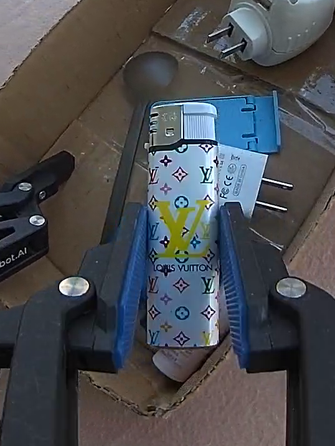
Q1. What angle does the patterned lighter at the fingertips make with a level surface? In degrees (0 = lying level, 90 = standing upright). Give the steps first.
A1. Ends: upper <183, 102>; lower <182, 348>
Axis, lower to upper (right, down, forward): x=0.01, y=-1.00, z=0.01
Up: x=-0.22, y=-0.22, z=-0.95
Result: 12°

